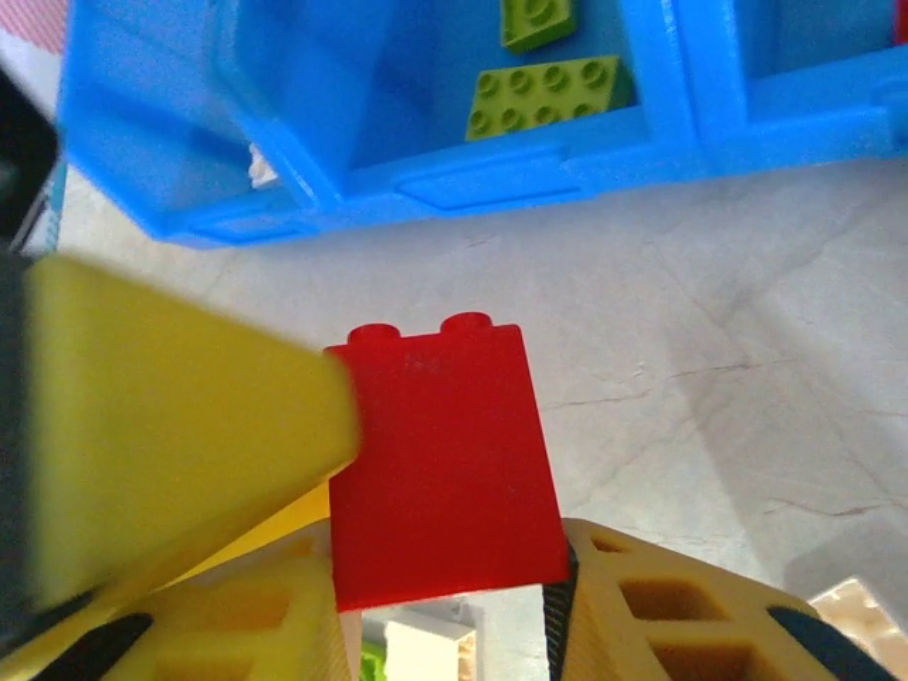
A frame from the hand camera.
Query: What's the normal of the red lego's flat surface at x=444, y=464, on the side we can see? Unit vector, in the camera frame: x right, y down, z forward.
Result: (0.03, -0.33, -0.94)
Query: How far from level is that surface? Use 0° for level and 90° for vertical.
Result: 38°
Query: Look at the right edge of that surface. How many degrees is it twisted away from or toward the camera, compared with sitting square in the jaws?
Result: away from the camera by 2°
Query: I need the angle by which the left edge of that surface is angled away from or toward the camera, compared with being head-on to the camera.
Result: toward the camera by 1°
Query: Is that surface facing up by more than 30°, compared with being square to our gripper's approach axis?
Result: yes
